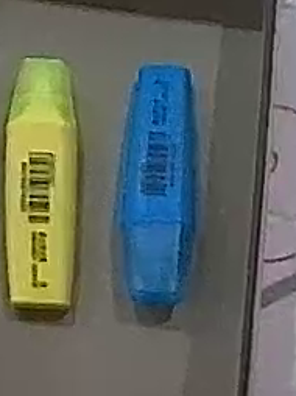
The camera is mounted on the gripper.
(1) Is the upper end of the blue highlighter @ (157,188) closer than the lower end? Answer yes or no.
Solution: no
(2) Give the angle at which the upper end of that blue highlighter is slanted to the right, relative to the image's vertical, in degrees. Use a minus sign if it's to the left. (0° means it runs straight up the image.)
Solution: 1
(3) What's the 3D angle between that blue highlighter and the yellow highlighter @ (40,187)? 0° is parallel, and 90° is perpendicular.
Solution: 8 degrees
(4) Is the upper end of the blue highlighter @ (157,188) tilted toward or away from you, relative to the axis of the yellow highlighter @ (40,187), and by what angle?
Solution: away by 7 degrees
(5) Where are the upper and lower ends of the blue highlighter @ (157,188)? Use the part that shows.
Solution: (161,63) and (155,310)
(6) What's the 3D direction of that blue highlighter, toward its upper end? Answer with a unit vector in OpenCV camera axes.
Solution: [0.04, -0.90, 0.44]
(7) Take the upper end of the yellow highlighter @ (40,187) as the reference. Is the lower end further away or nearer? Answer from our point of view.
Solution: nearer
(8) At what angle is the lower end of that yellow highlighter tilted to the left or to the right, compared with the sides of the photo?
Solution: left by 1 degree
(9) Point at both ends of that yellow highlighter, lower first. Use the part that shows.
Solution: (40,315) and (43,57)
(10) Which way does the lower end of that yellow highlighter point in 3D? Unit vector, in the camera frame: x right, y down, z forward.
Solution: [0.03, 0.95, -0.32]
